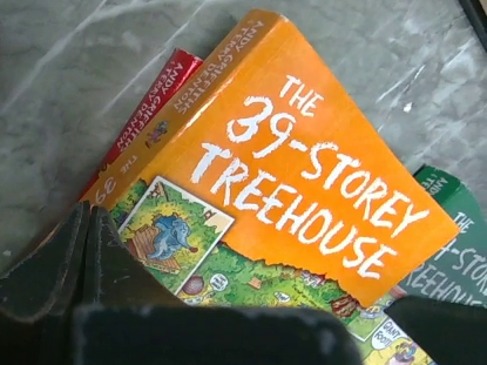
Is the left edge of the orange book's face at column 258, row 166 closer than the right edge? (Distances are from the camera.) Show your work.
Normal (right, down, forward): x=0.49, y=0.42, z=-0.76
Result: Yes
